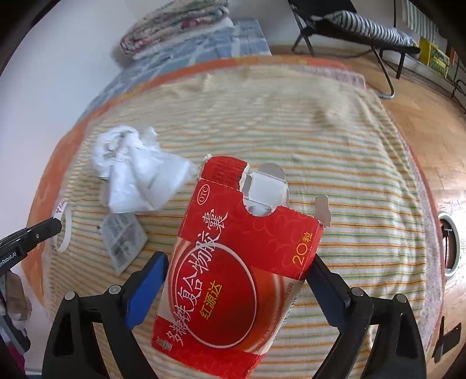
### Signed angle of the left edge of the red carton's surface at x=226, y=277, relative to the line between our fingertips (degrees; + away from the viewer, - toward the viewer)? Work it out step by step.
Normal (right, down, forward): [-0.12, -0.20, -0.97]
Line between the fingertips: [1.00, 0.00, 0.00]
Result: 7

